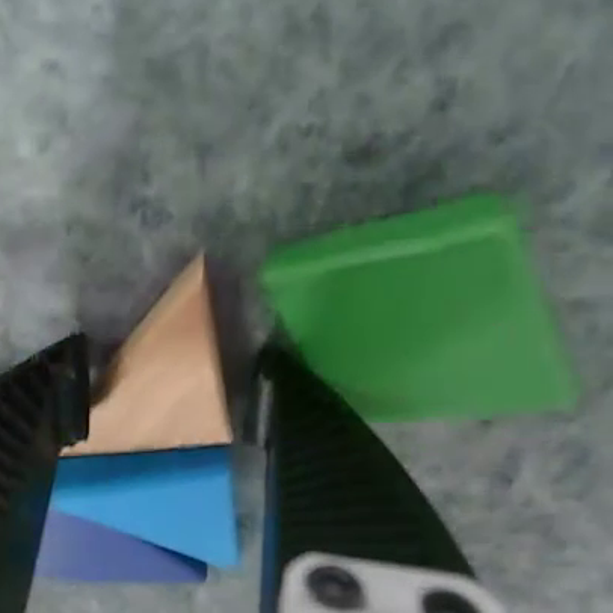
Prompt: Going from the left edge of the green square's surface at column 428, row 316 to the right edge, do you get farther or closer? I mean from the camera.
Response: farther

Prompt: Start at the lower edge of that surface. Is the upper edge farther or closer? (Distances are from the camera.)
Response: closer

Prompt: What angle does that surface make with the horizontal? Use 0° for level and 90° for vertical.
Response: 5°

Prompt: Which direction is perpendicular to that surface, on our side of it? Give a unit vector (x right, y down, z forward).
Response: [0.08, 0.62, -0.78]

